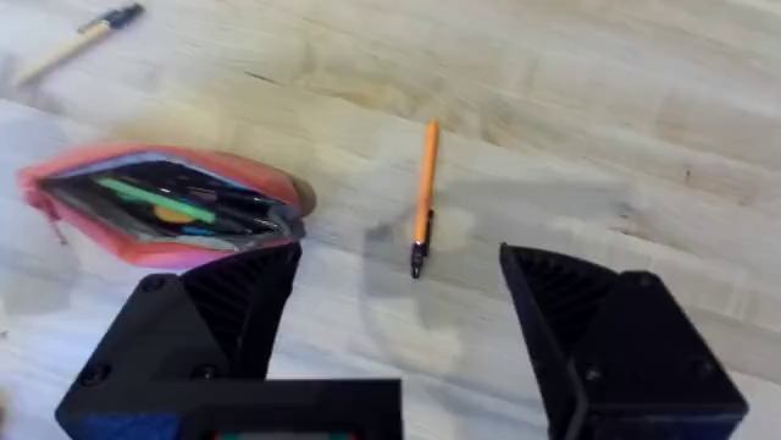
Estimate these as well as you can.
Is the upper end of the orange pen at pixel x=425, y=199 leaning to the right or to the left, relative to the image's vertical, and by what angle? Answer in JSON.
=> {"direction": "right", "degrees": 6}
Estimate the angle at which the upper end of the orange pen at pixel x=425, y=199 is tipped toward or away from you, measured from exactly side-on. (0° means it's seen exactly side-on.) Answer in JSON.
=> {"direction": "away", "degrees": 4}
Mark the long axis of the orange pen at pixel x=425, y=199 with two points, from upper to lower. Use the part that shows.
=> x=433, y=119 and x=417, y=278
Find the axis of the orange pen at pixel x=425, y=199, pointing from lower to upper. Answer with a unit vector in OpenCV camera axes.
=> [0.10, -0.99, 0.01]
